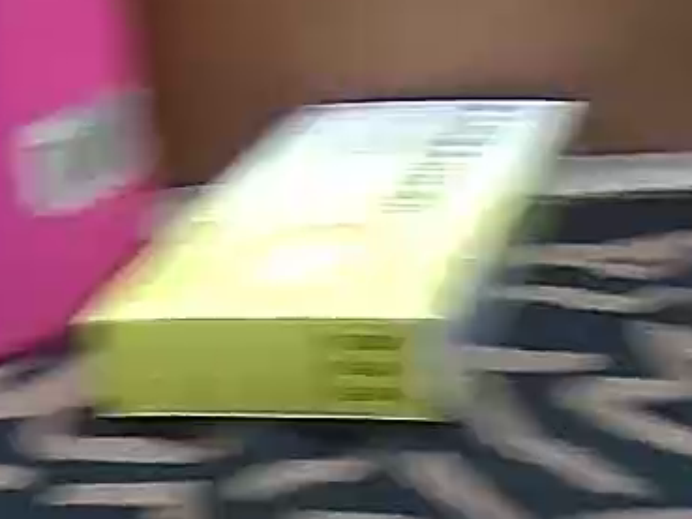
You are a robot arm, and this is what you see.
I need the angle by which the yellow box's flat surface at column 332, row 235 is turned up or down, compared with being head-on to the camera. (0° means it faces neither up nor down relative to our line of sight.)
66 degrees up.
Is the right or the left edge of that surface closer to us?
Right.
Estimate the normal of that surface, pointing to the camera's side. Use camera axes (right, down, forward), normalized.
[-0.11, -0.90, -0.42]
